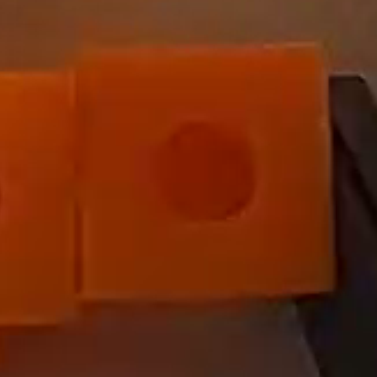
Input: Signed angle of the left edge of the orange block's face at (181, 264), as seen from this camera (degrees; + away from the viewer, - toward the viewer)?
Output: -8
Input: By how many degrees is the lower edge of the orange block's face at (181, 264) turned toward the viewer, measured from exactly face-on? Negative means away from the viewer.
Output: 7
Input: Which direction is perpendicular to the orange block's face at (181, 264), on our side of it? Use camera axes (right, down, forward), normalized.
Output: x=0.15, y=-0.17, z=-0.97
